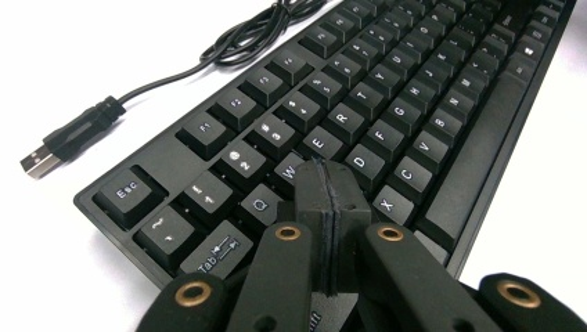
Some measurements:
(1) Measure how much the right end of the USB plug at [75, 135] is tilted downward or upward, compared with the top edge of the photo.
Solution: 37 deg up
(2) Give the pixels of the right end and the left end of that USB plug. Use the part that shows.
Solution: [117, 102] and [26, 172]
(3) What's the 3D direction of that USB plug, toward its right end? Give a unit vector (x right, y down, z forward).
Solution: (0.60, -0.71, 0.38)
